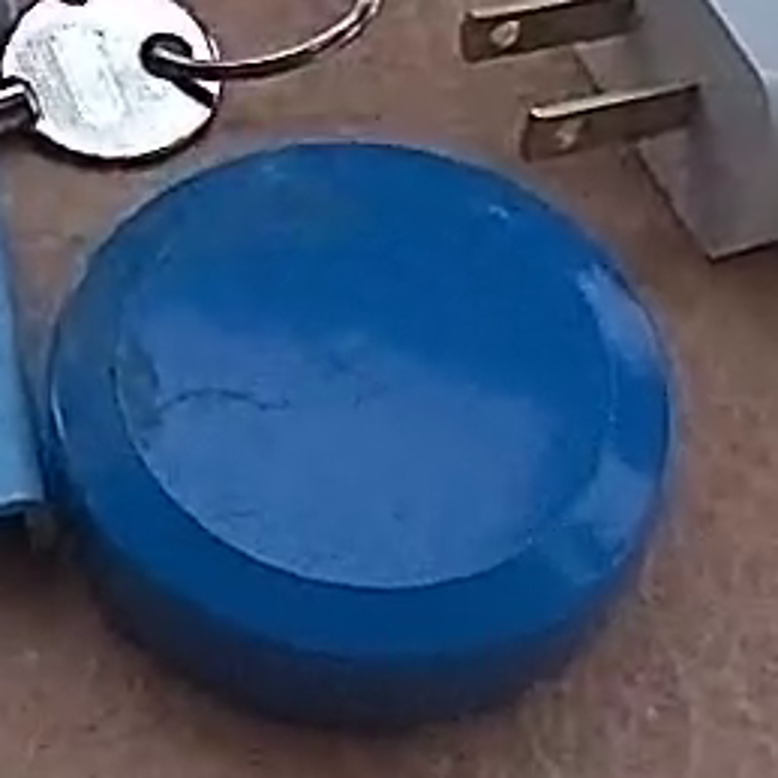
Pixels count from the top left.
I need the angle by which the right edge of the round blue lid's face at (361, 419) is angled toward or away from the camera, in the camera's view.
6 deg away
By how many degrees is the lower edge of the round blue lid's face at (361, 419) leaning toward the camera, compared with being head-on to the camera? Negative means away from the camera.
33
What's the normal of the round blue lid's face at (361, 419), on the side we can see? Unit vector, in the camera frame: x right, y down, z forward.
x=0.10, y=-0.56, z=-0.82
